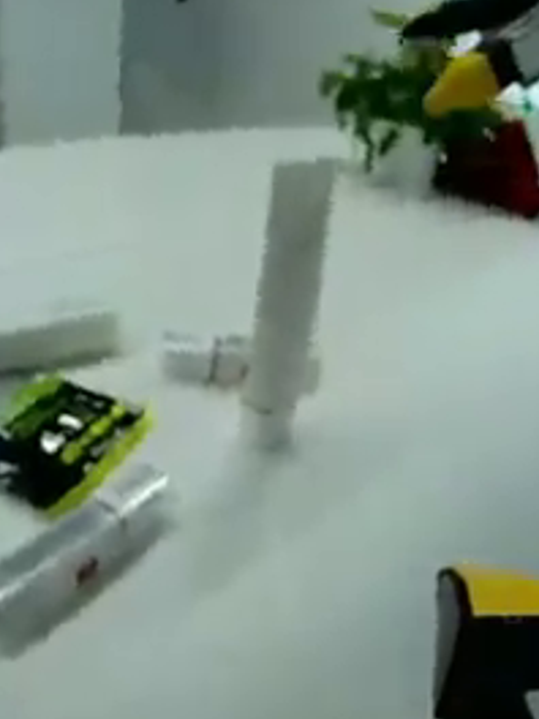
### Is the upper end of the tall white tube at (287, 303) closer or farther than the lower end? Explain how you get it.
Ends: upper (306, 158); lower (260, 448)
Axis, lower to upper (right, down, forward): [0.15, -0.86, -0.48]
Result: Closer

